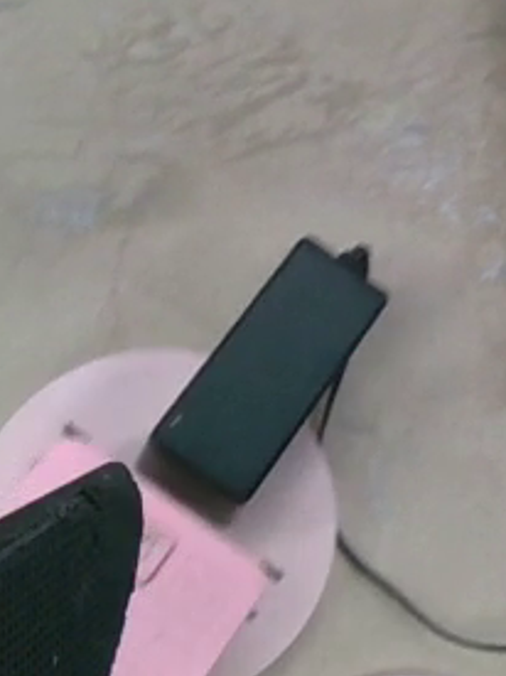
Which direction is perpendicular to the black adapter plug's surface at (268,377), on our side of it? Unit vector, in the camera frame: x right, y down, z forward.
(0.11, -0.26, -0.96)
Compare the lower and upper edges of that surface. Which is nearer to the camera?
the lower edge
